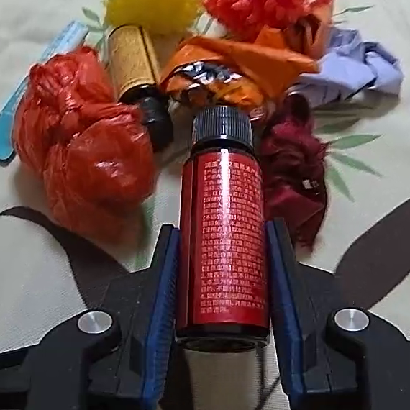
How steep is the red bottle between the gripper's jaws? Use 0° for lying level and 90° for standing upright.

3°.

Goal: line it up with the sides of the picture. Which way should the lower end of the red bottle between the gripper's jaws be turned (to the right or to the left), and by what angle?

Turn it right by 1°.

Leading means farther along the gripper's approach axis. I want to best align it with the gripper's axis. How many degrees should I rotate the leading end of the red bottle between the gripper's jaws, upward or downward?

Turn it down by 35°.

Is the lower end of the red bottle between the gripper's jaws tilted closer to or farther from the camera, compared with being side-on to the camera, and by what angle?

Closer by 29°.

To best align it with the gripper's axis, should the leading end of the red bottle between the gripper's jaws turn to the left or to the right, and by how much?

Turn it left by 1°.

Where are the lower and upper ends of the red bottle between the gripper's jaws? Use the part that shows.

(221, 351) and (224, 106)

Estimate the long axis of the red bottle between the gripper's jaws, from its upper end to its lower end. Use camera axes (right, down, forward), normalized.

x=-0.03, y=0.87, z=-0.50

